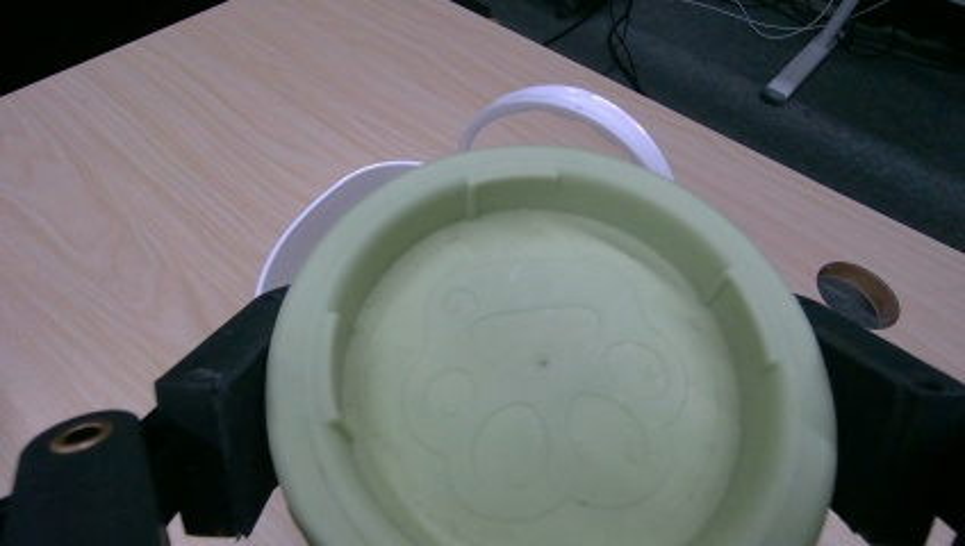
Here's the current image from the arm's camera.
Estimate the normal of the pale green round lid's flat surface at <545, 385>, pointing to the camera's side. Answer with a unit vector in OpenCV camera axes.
[0.02, -0.44, -0.90]
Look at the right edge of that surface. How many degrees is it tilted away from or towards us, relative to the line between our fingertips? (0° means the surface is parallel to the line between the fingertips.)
0 degrees
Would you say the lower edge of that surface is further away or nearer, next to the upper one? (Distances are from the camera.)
nearer
